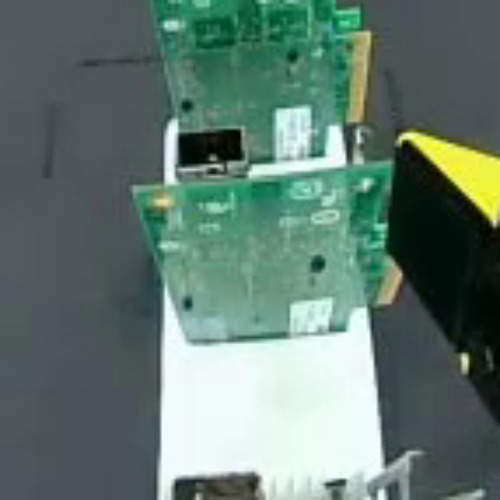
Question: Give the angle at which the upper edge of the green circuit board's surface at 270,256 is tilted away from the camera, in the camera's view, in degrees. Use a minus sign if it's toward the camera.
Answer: -66

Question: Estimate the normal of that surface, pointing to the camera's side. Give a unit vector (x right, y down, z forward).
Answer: (0.08, 0.91, -0.41)

